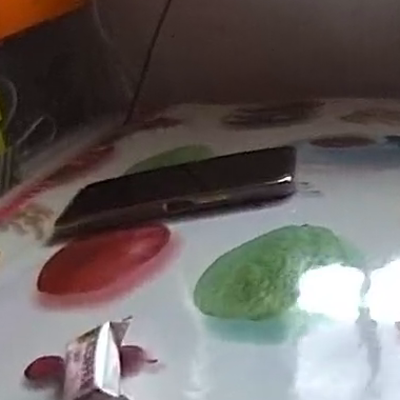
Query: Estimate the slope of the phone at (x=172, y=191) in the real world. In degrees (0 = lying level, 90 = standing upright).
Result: 0°
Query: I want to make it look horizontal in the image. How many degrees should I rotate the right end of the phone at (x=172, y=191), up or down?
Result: turn it down by 11°
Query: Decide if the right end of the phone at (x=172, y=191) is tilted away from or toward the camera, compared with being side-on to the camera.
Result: toward the camera
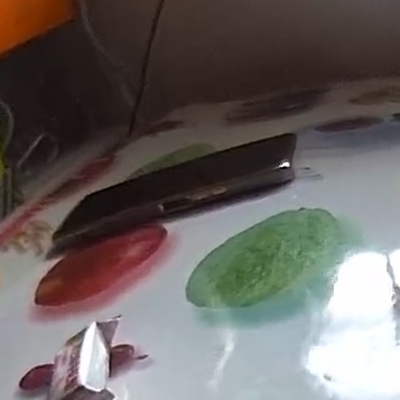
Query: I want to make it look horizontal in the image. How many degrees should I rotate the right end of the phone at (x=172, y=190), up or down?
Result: turn it down by 18°
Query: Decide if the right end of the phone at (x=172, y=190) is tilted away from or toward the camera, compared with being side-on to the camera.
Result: toward the camera
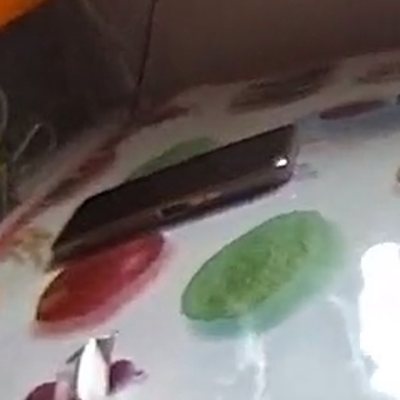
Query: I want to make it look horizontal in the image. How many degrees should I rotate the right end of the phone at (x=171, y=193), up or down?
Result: turn it down by 21°
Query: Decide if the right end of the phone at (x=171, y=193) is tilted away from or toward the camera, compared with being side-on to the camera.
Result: toward the camera
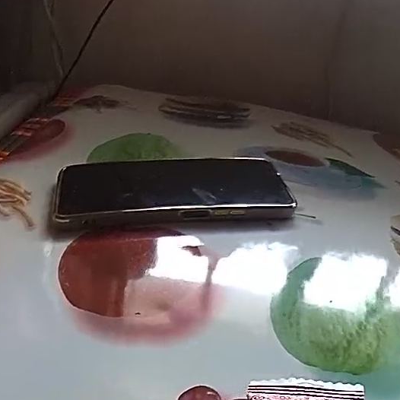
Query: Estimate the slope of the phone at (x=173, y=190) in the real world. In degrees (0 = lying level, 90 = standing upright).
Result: 0°
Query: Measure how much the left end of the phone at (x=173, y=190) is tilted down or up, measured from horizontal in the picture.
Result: down by 2°
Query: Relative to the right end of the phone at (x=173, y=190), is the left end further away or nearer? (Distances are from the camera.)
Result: nearer
